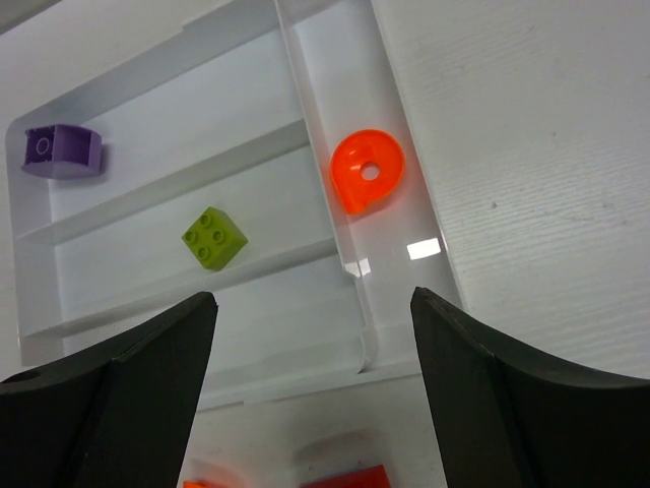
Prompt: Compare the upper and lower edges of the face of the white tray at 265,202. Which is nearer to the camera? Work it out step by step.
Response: Normal (right, down, forward): [-0.31, -0.14, -0.94]
Result: lower

